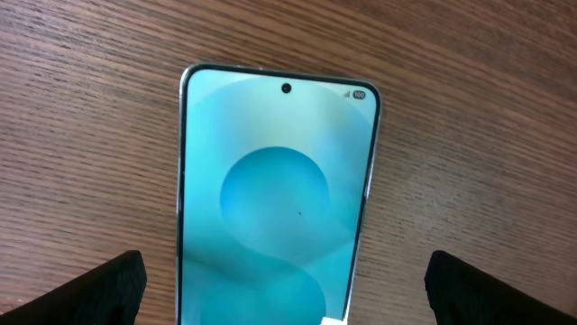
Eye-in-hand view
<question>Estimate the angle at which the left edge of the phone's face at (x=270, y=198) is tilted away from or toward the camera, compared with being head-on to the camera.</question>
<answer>5° toward</answer>
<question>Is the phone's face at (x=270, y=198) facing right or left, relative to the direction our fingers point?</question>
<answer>Right</answer>
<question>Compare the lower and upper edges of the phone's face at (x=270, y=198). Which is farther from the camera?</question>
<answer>Lower</answer>
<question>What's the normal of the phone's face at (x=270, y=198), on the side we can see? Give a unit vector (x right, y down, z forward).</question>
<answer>x=0.14, y=0.19, z=-0.97</answer>
